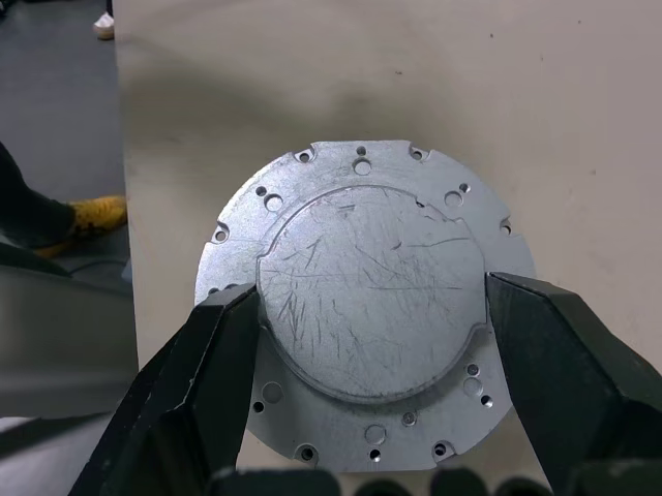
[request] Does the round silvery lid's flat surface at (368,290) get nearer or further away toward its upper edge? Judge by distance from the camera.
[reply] further away
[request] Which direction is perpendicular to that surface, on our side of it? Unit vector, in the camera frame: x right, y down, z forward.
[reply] x=0.01, y=-0.30, z=-0.96
